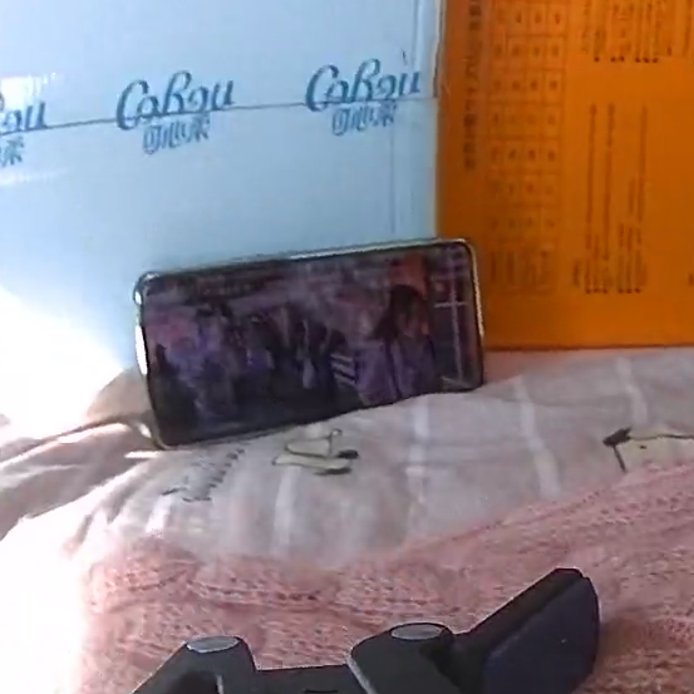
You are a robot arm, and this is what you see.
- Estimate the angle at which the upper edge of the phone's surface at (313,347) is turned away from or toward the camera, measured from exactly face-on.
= 1 degree toward
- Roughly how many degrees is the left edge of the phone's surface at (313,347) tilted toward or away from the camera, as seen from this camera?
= 10 degrees toward
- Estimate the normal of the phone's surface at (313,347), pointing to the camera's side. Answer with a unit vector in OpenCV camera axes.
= (0.20, 0.02, -0.98)
